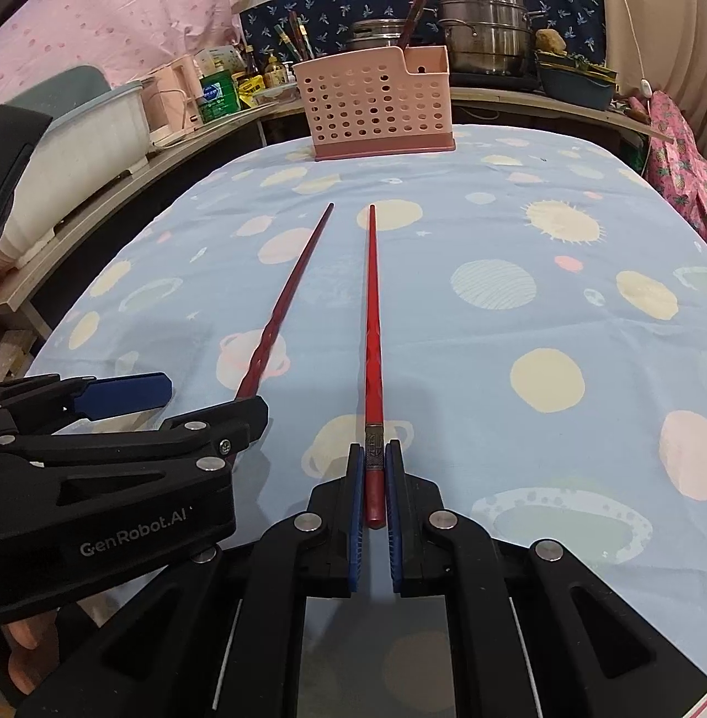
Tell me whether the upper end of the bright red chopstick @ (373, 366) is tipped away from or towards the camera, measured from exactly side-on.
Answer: Away.
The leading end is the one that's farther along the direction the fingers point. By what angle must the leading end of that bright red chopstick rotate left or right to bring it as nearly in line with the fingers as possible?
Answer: Turn it right by 1°.
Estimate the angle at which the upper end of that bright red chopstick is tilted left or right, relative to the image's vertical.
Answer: Left by 1°.
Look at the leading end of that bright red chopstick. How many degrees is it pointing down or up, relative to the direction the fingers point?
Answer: Up by 35°.
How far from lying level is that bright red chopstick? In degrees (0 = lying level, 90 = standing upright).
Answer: 2°.
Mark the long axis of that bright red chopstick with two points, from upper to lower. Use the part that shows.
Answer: (371, 205) and (375, 528)
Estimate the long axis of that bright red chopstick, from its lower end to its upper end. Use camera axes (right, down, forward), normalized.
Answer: x=0.03, y=-0.74, z=0.67
